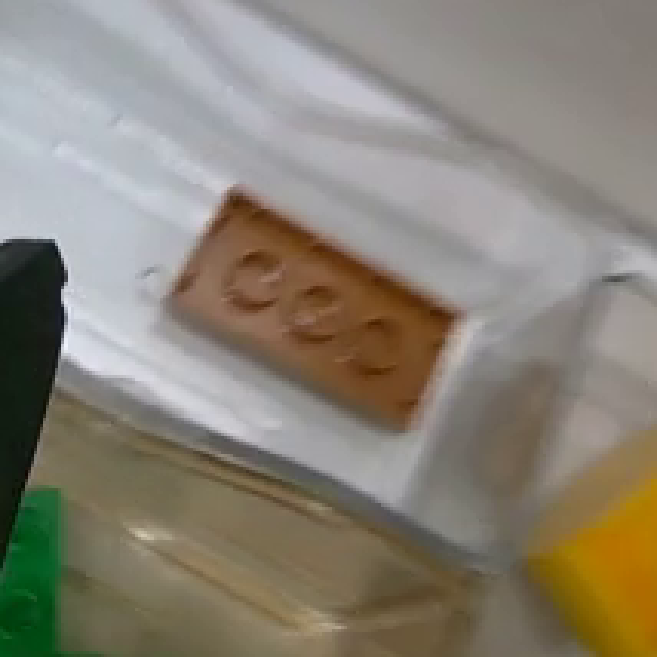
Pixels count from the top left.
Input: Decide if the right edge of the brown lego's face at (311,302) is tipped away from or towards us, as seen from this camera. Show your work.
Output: Normal (right, down, forward): (0.23, -0.20, -0.95)
Result: Away.
